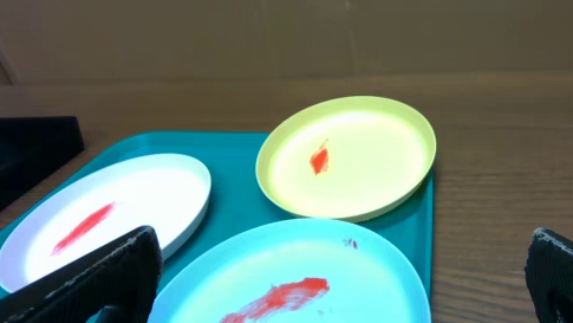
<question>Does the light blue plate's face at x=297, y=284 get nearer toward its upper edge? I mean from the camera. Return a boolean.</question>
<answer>false</answer>
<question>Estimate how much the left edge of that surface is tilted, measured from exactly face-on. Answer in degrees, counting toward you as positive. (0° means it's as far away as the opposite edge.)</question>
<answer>-13</answer>
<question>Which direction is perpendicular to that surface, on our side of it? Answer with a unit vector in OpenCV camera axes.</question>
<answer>[-0.17, -0.85, -0.50]</answer>
